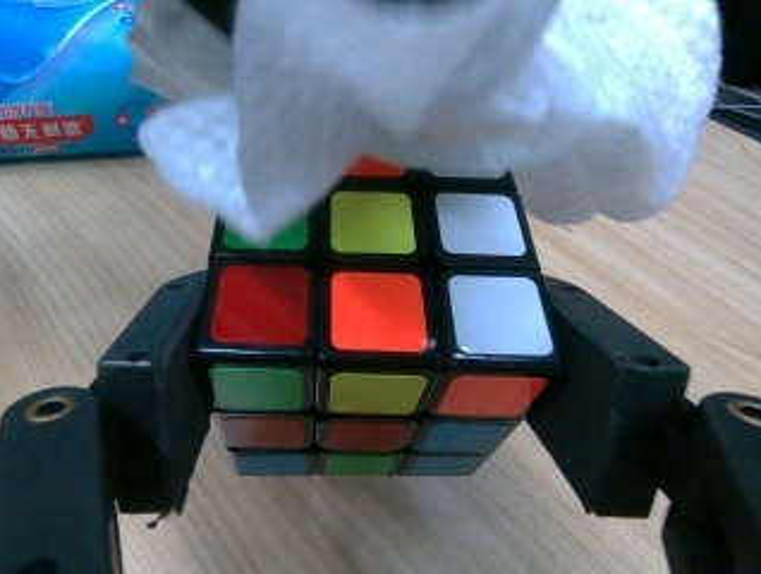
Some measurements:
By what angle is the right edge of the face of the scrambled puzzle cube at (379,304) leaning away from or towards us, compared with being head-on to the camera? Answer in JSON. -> {"direction": "away", "degrees": 8}
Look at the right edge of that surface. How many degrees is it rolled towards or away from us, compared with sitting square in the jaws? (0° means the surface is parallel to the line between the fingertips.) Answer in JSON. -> {"direction": "none", "degrees": 0}
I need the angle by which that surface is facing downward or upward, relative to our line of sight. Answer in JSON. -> {"direction": "up", "degrees": 28}
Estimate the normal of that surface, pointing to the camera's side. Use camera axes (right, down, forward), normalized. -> [0.12, -0.50, -0.86]
